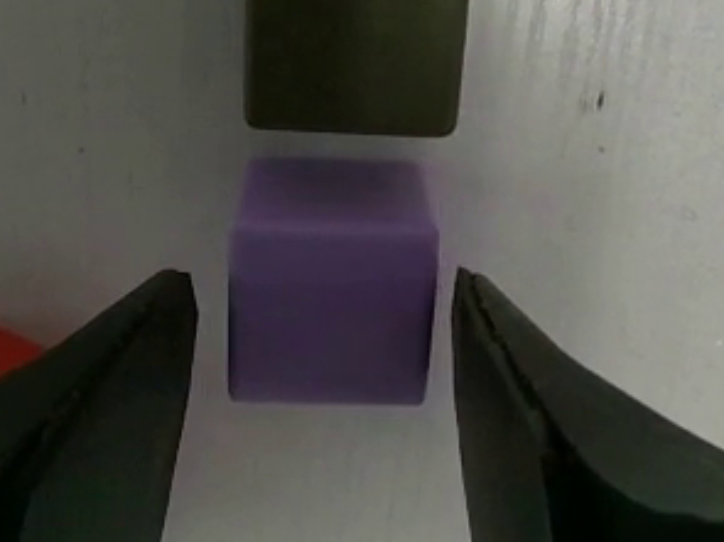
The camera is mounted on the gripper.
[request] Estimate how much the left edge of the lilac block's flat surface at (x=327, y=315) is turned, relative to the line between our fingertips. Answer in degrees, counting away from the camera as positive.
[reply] -3
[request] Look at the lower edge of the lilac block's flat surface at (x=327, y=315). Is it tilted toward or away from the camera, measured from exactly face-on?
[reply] away
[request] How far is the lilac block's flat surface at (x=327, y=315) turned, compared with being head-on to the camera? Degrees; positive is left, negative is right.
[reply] -1
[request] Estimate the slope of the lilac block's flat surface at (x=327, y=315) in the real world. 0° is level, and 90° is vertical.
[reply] 4 degrees
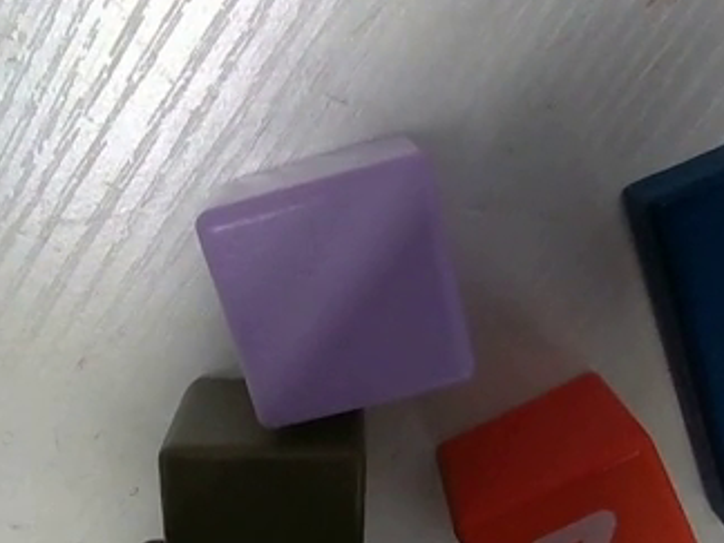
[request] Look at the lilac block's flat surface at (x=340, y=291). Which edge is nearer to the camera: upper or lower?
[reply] the upper edge
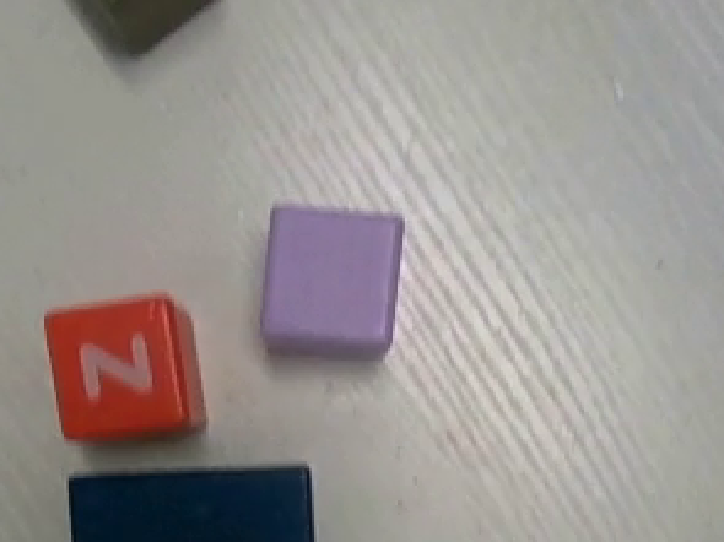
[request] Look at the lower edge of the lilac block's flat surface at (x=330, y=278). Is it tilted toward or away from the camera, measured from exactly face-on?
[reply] toward
